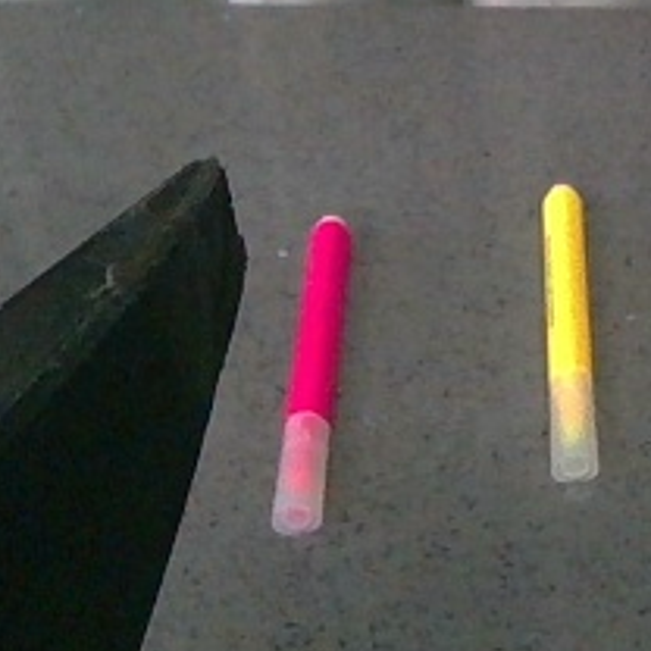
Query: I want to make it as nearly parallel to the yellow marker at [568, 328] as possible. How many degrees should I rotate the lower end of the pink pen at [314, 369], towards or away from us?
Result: Turn it towards us by 1°.
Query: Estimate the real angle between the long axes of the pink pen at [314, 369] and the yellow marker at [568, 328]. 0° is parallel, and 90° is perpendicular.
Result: 2°.
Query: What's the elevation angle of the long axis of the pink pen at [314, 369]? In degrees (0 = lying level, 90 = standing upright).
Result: 3°.
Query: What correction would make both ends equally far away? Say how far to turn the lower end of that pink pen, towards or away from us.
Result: Turn it away from us by 40°.
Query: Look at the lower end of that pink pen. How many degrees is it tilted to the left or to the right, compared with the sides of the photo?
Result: Left by 7°.
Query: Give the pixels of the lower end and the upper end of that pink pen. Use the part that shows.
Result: [295, 534] and [332, 217]
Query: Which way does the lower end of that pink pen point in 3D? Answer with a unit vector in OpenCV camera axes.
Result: [-0.06, 0.75, -0.65]
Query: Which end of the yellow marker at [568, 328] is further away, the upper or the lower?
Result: Upper.
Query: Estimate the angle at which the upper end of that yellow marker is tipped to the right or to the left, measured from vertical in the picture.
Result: Left by 3°.
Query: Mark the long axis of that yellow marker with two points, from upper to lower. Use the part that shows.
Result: [561, 185] and [576, 481]
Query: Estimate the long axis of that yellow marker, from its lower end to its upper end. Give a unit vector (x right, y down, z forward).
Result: [0.10, -0.74, 0.66]
